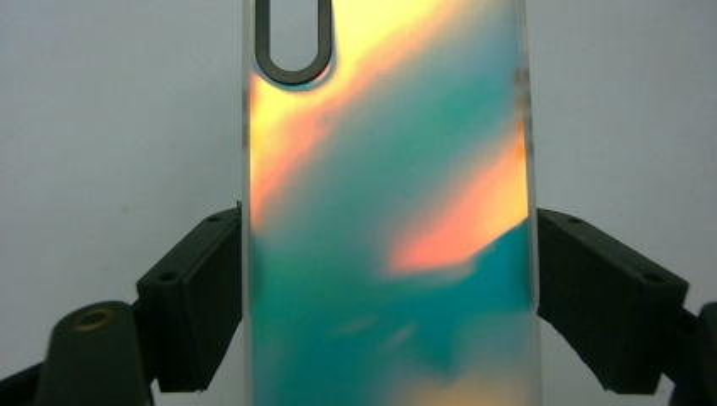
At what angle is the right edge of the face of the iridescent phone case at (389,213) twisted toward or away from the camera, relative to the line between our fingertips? Away by 4°.
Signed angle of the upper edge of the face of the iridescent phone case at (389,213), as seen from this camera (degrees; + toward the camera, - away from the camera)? 2
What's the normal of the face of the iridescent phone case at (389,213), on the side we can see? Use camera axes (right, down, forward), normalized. (0.06, 0.00, -1.00)
